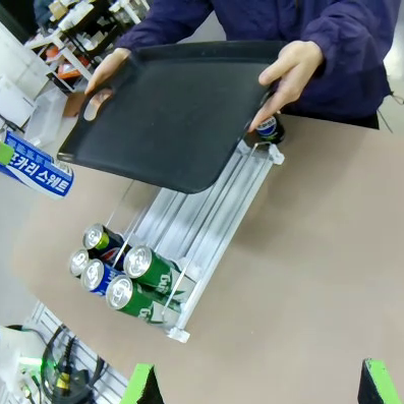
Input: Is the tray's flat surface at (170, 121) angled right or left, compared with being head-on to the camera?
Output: left
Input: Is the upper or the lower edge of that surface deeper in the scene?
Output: the upper edge
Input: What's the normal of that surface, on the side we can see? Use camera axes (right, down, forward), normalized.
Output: x=-0.50, y=-0.46, z=-0.73
